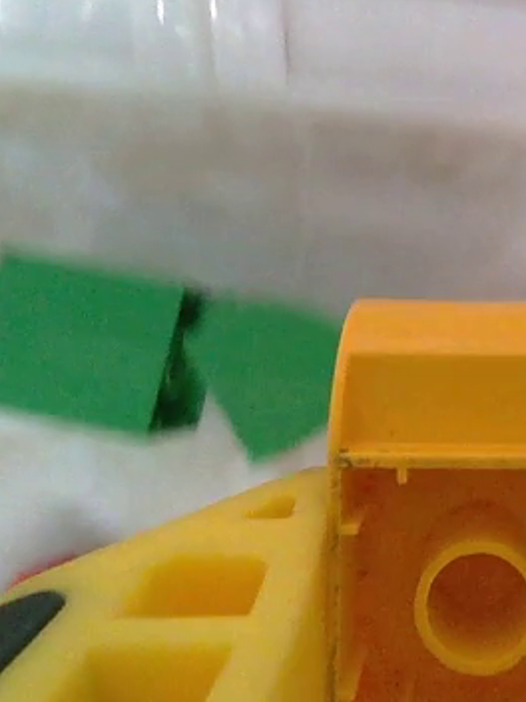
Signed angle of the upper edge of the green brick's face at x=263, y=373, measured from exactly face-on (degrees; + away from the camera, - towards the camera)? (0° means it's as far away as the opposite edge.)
2
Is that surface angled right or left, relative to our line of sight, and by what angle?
14 degrees left.
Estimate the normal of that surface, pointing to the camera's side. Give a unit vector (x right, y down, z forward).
x=-0.25, y=-0.05, z=-0.97
